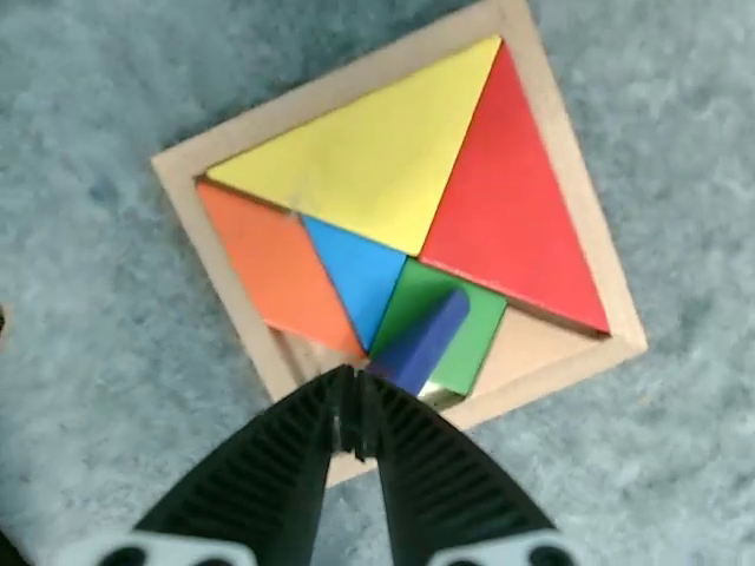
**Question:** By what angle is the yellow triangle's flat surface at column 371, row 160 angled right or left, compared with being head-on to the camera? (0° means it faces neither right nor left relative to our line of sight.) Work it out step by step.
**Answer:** Normal (right, down, forward): (0.01, 0.17, -0.99)
Result: 0 degrees

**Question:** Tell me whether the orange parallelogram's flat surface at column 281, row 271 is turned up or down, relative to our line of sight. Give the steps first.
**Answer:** Normal (right, down, forward): (0.01, 0.19, -0.98)
Result: down

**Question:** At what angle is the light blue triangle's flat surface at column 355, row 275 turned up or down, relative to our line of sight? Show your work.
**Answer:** Normal (right, down, forward): (0.01, 0.17, -0.98)
Result: 9 degrees down

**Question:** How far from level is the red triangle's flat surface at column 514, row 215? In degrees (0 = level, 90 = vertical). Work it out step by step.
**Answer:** Normal (right, down, forward): (0.04, 0.17, -0.98)
Up: (0.02, 0.18, -0.98)
Result: 1 degree

